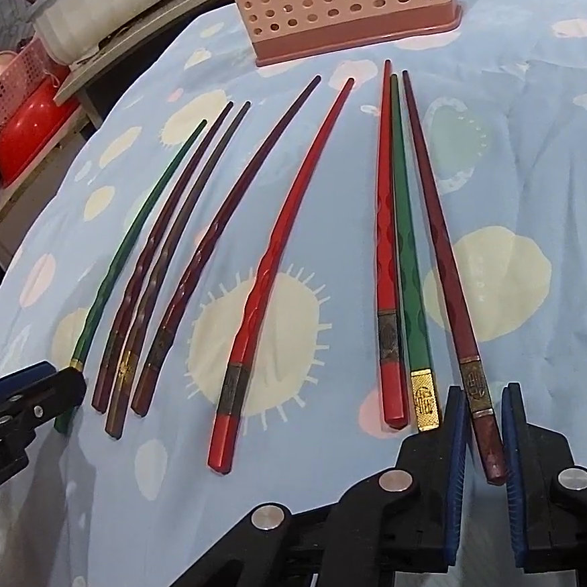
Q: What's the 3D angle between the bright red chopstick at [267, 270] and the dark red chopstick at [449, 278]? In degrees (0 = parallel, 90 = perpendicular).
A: 14°
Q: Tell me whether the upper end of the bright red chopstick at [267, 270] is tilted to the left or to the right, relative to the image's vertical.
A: right
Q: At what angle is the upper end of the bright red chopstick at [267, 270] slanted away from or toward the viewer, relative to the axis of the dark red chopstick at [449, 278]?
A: toward by 7°
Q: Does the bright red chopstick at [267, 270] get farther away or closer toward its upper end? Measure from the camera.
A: farther away
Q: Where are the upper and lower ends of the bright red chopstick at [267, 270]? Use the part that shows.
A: [351, 78] and [218, 472]
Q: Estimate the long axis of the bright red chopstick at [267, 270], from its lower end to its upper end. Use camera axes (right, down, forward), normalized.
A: x=0.24, y=-0.84, z=0.48
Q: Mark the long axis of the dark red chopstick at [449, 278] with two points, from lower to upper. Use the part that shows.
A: [500, 484] and [404, 71]
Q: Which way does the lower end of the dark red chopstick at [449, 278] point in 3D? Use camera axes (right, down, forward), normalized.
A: x=-0.03, y=0.81, z=-0.58
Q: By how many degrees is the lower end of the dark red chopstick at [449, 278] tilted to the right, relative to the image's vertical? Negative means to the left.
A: 13
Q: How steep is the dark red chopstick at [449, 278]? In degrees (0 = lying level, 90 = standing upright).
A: 1°
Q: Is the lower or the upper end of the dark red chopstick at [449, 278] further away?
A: upper
